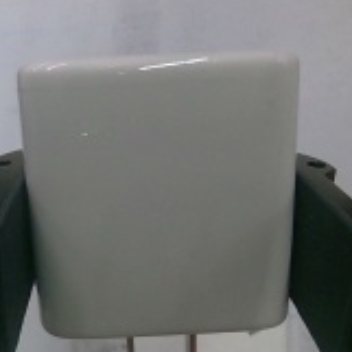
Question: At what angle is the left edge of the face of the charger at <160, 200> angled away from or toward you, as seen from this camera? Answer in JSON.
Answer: {"direction": "toward", "degrees": 6}

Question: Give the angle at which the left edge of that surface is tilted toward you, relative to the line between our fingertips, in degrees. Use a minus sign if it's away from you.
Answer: 0

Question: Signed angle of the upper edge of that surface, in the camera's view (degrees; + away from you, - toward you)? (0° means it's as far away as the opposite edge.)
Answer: -19

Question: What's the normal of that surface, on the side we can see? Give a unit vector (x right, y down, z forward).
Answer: [0.13, 0.28, -0.95]

